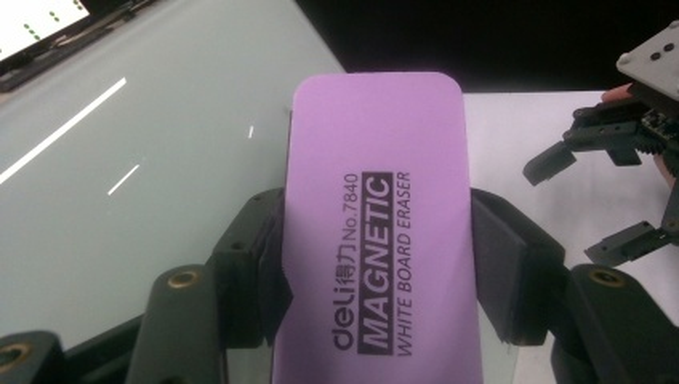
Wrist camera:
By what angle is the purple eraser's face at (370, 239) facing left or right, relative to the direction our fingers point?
Left by 2 deg
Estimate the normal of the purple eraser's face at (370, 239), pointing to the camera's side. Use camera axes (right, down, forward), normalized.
[-0.03, -0.27, -0.96]
